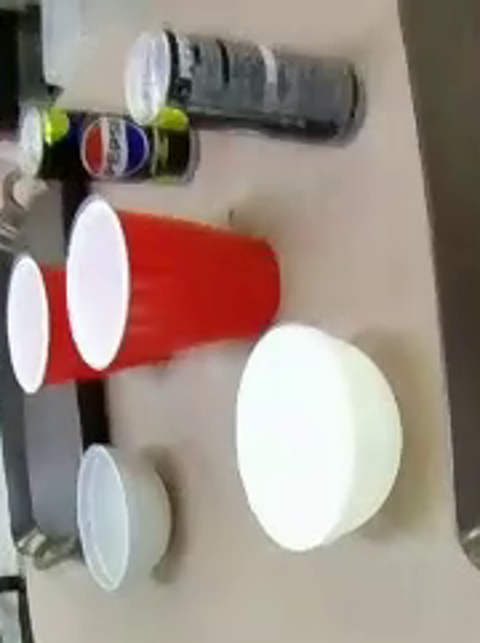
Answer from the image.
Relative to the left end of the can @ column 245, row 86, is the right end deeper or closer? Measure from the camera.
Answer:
Deeper.
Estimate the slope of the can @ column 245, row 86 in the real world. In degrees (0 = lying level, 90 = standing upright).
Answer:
86 degrees.
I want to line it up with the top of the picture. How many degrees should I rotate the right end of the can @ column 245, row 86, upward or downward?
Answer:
Turn it up by 10 degrees.
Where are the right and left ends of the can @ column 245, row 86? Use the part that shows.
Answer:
column 361, row 110 and column 127, row 68
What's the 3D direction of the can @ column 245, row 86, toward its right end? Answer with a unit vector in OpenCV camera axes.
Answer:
(0.88, 0.05, 0.48)
